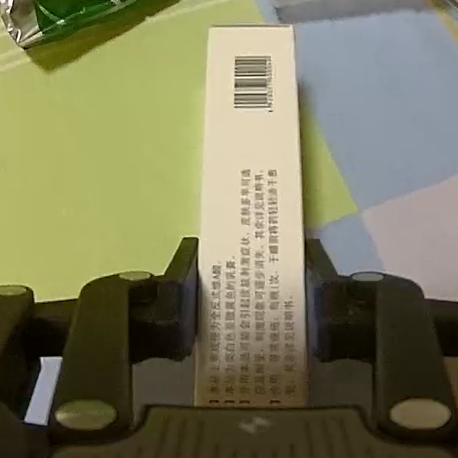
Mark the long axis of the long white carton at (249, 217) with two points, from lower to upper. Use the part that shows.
(251, 407) and (247, 26)
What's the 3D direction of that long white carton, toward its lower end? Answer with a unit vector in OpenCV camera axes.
(-0.01, 0.94, -0.35)
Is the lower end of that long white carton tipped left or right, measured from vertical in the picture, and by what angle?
Right by 1°.
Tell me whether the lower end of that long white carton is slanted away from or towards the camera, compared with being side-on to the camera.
Towards the camera.
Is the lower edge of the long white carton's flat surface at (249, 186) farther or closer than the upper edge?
Closer.
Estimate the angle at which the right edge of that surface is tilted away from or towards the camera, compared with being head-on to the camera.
0°.
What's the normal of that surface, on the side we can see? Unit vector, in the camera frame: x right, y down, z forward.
(-0.03, -0.35, -0.93)
